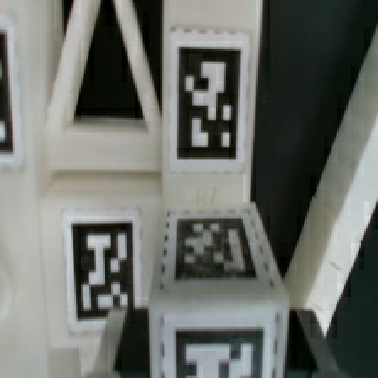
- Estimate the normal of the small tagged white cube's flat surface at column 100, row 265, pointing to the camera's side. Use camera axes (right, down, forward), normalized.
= x=0.09, y=0.27, z=-0.96
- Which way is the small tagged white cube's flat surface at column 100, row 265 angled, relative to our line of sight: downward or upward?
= down
